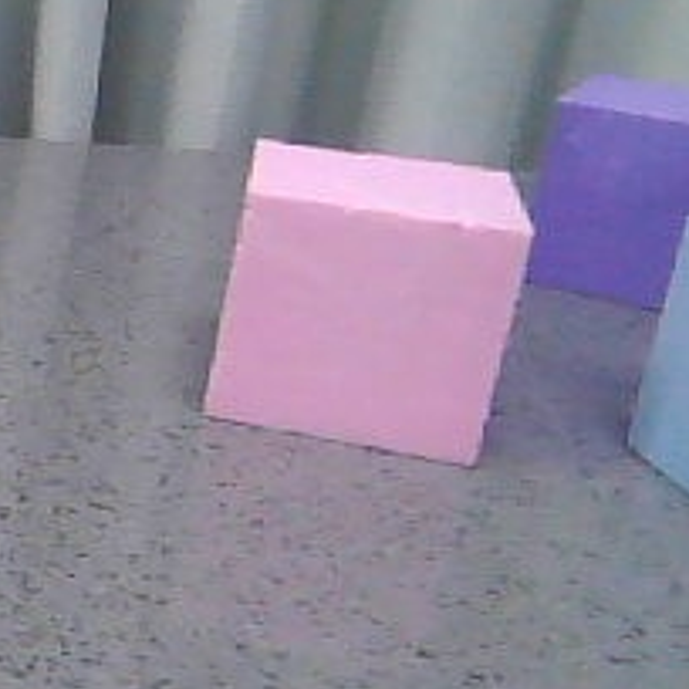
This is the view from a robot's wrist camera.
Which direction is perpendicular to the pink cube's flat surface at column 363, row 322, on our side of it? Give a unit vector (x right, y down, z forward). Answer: x=-0.01, y=0.33, z=-0.94
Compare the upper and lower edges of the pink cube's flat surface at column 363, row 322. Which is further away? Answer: The lower edge
